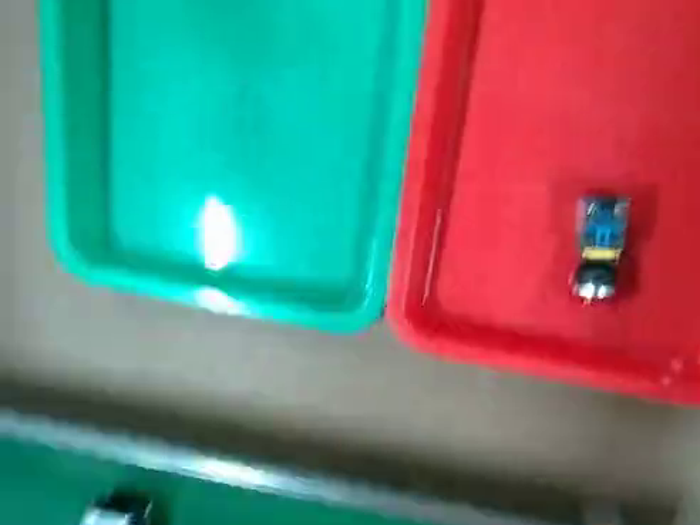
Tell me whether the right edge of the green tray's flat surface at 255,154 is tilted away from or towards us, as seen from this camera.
towards us

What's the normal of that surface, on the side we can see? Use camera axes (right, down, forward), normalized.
[-0.30, 0.11, -0.95]

